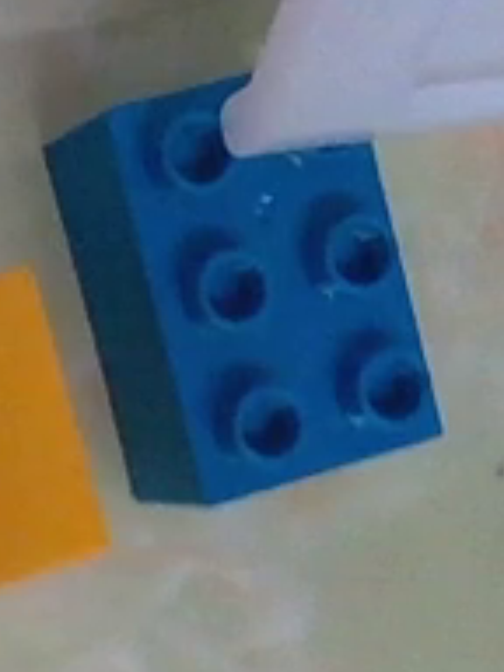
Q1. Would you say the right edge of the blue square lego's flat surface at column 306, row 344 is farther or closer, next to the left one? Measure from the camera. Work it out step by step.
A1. Normal (right, down, forward): [0.48, -0.07, -0.87]
Result: farther

